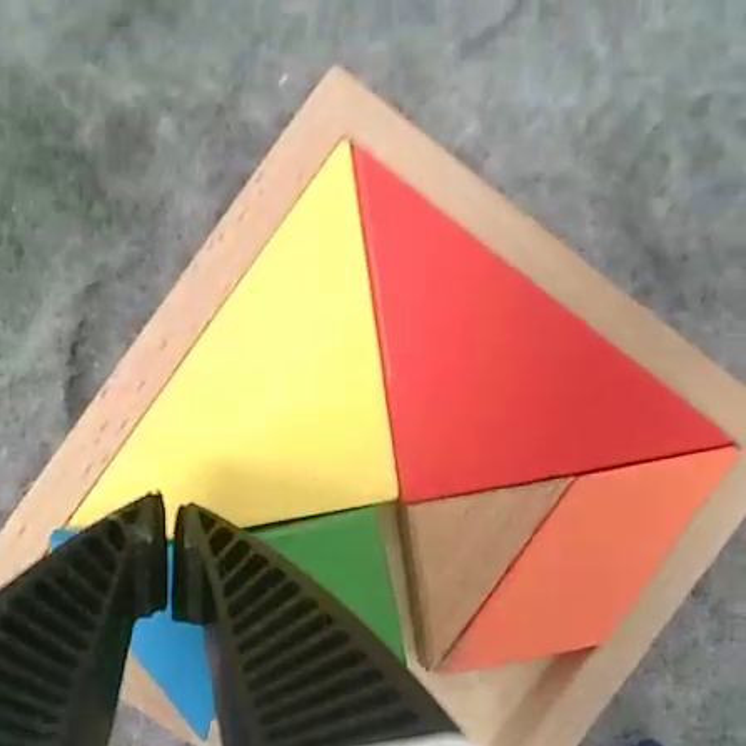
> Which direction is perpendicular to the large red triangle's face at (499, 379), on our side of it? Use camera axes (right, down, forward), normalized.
(0.29, 0.06, -0.95)
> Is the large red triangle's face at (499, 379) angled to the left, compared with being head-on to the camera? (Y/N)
N
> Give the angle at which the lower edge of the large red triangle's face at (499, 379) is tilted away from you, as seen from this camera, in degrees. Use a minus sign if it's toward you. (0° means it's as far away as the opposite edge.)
5
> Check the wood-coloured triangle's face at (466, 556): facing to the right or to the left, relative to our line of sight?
To the right
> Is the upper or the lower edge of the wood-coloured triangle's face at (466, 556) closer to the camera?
The upper edge
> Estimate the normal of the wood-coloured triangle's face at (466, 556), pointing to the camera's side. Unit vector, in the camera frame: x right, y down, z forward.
(0.27, 0.07, -0.96)
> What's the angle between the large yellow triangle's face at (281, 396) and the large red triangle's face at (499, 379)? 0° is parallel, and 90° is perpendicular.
2 degrees
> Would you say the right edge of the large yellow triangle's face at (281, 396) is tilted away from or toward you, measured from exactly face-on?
Away from me
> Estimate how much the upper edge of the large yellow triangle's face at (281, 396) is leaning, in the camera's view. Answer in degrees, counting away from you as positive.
-5
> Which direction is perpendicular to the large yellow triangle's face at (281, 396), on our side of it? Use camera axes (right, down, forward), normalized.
(0.27, 0.06, -0.96)
